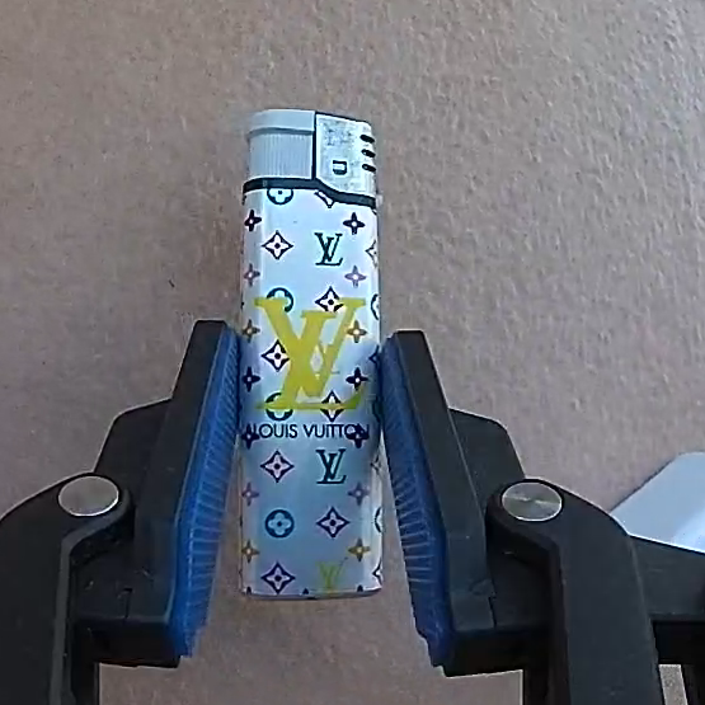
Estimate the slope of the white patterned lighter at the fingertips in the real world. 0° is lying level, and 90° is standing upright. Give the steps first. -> Ends: upper [312, 110]; lower [311, 600]
Axis, lower to upper (right, down, forward): (-0.01, -0.99, 0.11)
Up: (0.39, -0.10, -0.91)
Result: 0°
